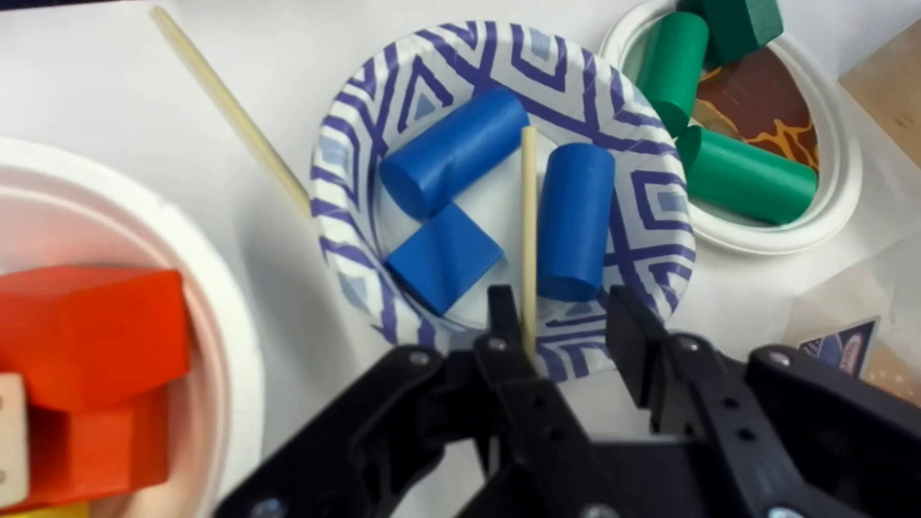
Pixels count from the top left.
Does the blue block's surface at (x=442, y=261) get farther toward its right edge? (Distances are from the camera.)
yes
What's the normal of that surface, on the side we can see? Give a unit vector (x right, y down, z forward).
x=0.23, y=-0.27, z=-0.94
